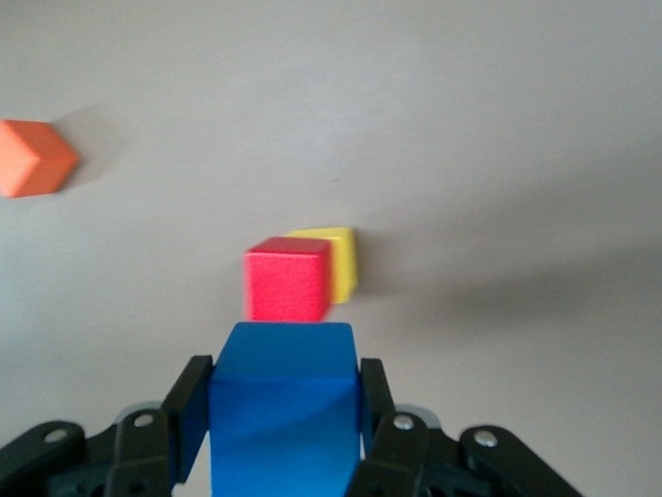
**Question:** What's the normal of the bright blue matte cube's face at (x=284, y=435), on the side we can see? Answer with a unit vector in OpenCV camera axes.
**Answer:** [0.02, 0.15, -0.99]

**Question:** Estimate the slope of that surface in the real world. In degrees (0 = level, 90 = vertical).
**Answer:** 14°.

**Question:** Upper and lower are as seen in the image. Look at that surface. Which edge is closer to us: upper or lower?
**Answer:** Upper.

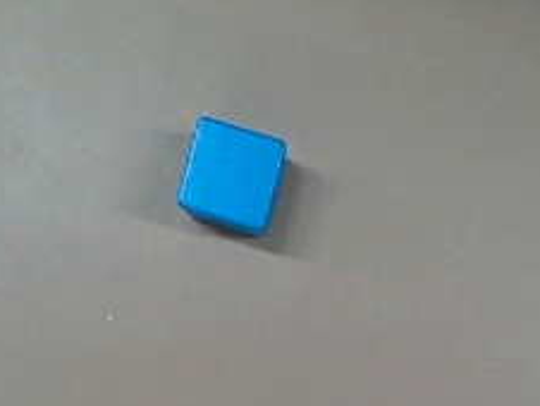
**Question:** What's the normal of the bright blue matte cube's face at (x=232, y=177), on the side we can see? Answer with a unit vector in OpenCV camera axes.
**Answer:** [0.02, -0.11, -0.99]

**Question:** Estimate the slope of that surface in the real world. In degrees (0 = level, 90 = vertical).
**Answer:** 2°.

